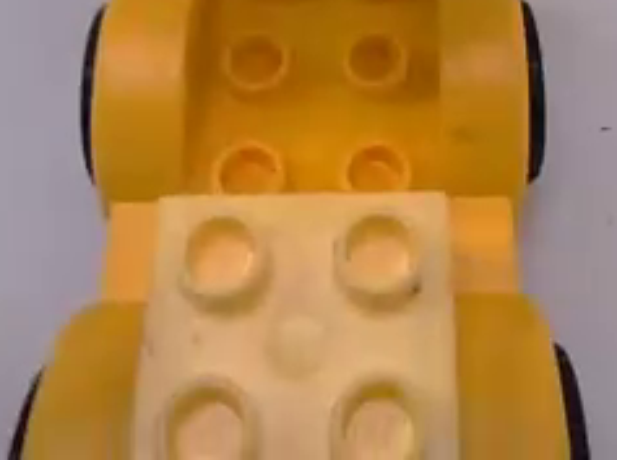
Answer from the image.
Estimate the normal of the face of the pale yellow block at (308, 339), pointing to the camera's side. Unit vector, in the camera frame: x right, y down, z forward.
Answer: [-0.03, -0.35, -0.94]
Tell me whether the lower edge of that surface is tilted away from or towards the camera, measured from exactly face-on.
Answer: Towards
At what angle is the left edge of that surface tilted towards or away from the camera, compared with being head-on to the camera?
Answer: Away by 2 degrees
